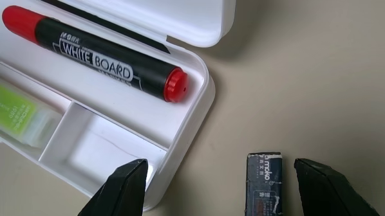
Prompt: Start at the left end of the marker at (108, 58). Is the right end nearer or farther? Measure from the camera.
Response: nearer

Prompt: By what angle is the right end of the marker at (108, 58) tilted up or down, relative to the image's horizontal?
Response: 23° down

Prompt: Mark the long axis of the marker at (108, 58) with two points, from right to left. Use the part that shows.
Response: (187, 91) and (2, 12)

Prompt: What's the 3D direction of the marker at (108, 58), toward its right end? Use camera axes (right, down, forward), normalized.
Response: (0.87, 0.38, -0.32)

